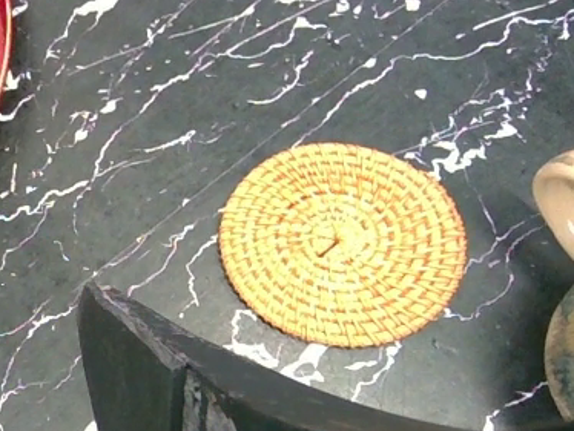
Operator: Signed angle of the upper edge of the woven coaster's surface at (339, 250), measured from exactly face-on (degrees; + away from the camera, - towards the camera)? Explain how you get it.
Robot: Normal (right, down, forward): (0.10, -0.28, -0.96)
Result: 14
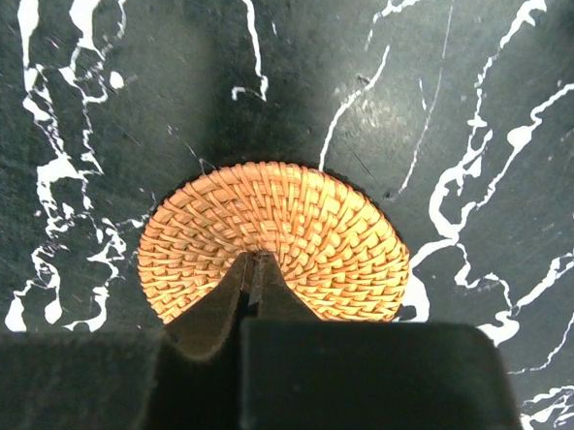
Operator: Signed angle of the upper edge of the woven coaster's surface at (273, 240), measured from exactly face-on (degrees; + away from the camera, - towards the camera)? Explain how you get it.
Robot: Normal (right, down, forward): (-0.02, 0.48, -0.88)
Result: -32
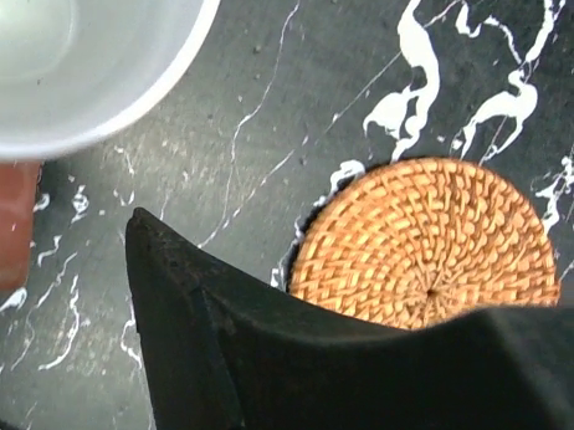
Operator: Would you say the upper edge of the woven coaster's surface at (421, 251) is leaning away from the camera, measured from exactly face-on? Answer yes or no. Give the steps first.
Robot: Normal (right, down, forward): (0.45, 0.19, -0.87)
Result: no
